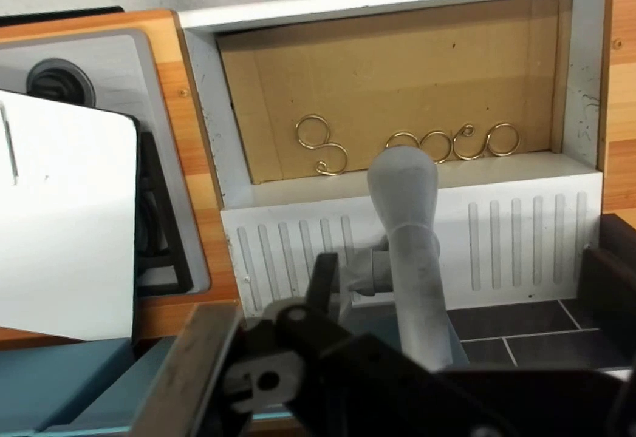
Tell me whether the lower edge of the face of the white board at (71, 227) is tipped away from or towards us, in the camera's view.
away

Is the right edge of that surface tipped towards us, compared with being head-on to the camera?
yes

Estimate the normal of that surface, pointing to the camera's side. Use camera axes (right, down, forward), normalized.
(-0.15, 0.35, -0.93)

